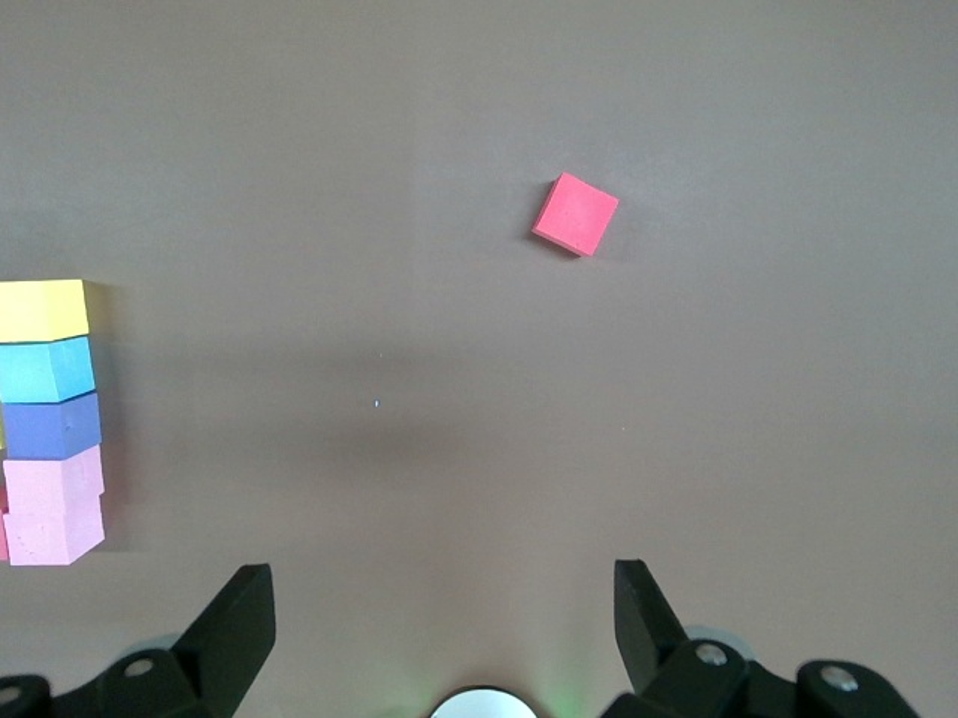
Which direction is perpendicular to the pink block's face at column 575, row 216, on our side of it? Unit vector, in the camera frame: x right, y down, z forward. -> (-0.02, 0.20, -0.98)
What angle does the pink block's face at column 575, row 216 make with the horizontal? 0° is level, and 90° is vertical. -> 1 deg.
